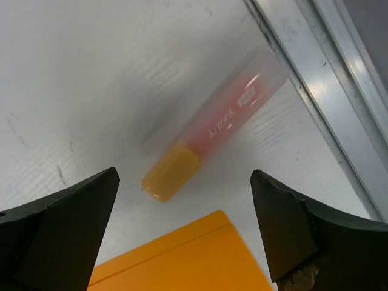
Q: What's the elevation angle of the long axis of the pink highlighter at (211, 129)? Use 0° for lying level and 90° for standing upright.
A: 7 deg
